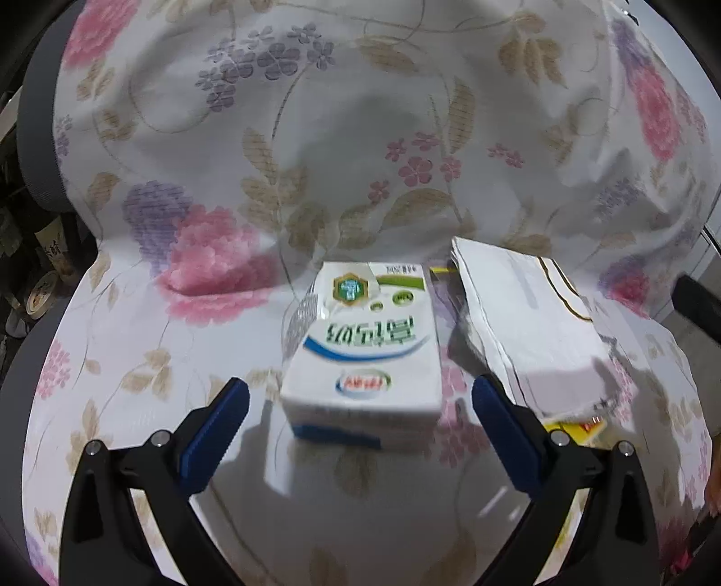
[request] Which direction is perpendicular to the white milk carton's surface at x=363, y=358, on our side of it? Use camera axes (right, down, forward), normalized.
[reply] [-0.04, -0.82, -0.57]
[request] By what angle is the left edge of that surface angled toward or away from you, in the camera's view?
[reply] 3° away from me
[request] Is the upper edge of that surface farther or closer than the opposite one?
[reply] Farther
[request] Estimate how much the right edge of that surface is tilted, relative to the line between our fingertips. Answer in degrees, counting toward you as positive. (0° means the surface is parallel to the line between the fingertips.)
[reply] 3
